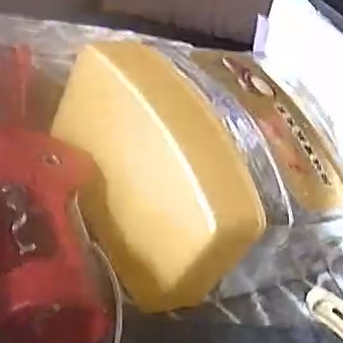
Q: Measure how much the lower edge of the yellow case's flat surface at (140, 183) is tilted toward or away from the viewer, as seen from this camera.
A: 8° away
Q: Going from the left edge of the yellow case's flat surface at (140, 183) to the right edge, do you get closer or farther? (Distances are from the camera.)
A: closer
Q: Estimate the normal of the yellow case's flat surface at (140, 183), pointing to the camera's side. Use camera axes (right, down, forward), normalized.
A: x=-0.69, y=0.08, z=-0.72
